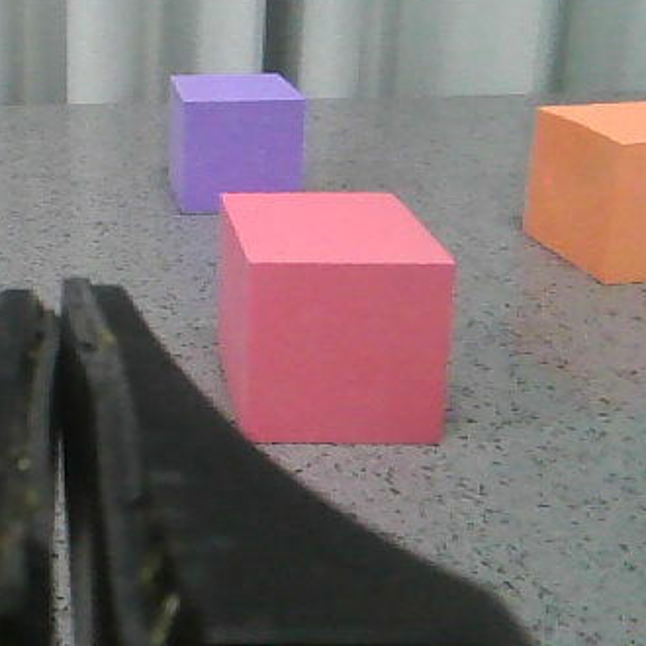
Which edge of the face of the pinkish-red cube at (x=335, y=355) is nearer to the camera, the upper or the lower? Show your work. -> Normal (right, down, forward): x=0.19, y=0.46, z=-0.87
Result: Upper
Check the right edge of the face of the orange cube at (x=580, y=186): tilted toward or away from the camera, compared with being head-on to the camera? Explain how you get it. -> Normal (right, down, forward): x=-0.94, y=0.09, z=-0.33
Result: Toward
